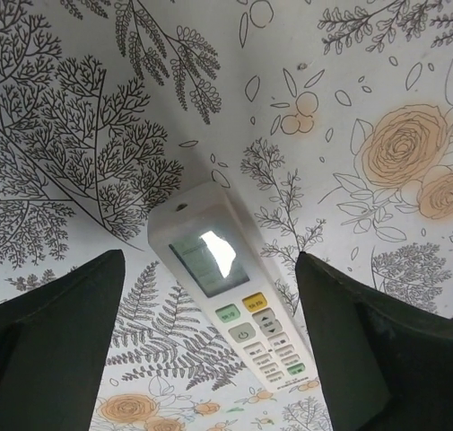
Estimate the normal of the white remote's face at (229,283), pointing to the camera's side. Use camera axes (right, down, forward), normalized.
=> [0.15, 0.56, -0.82]
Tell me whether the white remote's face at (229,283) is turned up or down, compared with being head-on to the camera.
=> Down.
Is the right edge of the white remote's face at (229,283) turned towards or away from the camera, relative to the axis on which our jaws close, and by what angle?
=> 7 degrees away from the camera.
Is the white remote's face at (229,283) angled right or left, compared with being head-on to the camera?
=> Right.
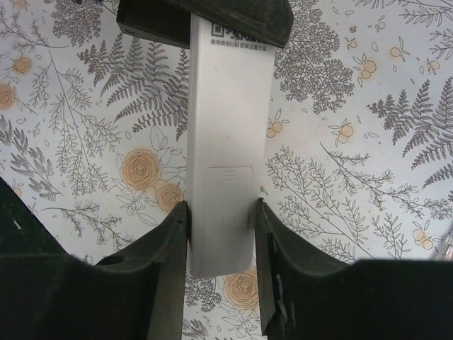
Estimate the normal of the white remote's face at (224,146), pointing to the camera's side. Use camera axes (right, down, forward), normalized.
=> [0.31, 0.28, -0.91]
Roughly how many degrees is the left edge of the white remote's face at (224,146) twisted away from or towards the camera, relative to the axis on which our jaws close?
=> 18 degrees towards the camera.
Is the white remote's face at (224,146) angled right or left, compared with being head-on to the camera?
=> Right.
